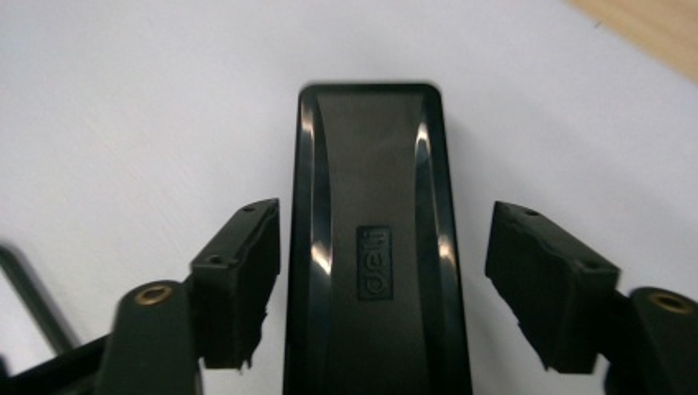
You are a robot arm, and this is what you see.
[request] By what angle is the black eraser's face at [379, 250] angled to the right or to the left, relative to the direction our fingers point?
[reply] to the left by 3 degrees
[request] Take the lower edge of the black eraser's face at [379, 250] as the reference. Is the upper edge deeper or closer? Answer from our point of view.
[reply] deeper
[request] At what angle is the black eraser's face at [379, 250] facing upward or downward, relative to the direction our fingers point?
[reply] upward by 37 degrees
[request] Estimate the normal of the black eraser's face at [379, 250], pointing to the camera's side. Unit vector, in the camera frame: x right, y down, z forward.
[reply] (-0.03, -0.34, -0.94)
